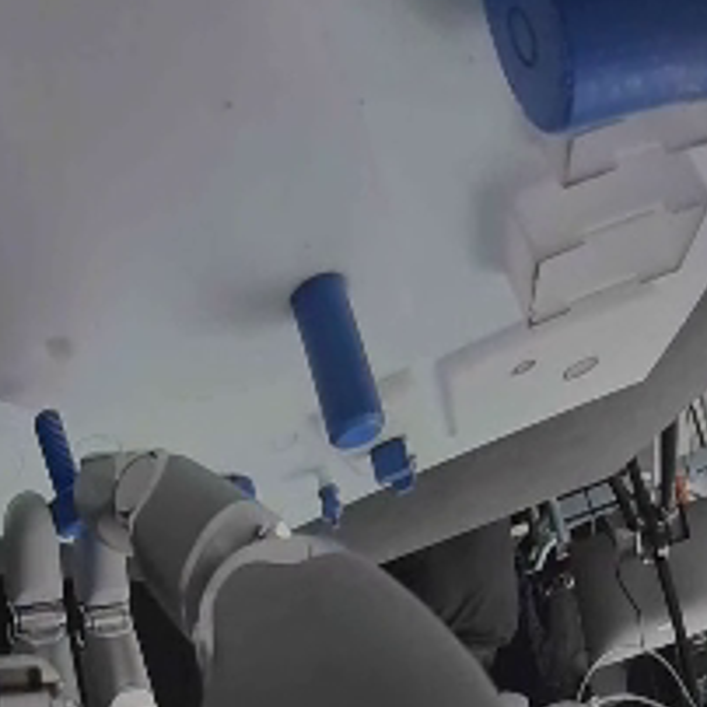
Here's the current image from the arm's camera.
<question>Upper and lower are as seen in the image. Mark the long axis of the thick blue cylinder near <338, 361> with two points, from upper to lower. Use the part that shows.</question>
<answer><312, 278> and <362, 445></answer>
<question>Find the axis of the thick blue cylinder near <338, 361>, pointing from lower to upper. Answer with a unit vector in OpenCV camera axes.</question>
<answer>[-0.31, -0.83, 0.46]</answer>
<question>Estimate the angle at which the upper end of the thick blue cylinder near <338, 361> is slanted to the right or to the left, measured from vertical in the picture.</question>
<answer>16° left.</answer>
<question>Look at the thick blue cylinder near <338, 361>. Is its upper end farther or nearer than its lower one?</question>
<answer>Farther.</answer>
